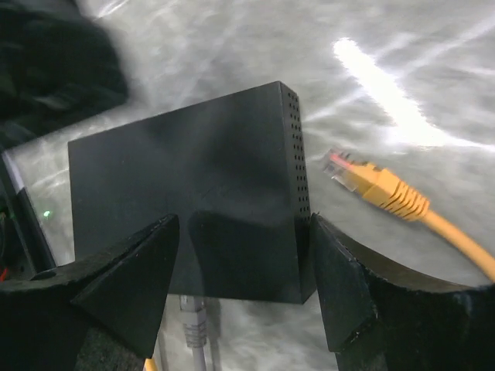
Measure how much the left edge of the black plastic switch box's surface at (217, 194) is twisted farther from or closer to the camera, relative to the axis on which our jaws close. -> 25 deg farther from the camera
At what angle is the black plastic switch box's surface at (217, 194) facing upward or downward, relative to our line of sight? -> 3 deg downward
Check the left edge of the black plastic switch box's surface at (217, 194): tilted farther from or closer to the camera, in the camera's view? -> Farther from the camera
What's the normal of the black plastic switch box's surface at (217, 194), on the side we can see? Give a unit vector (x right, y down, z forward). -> (-0.46, 0.02, -0.89)
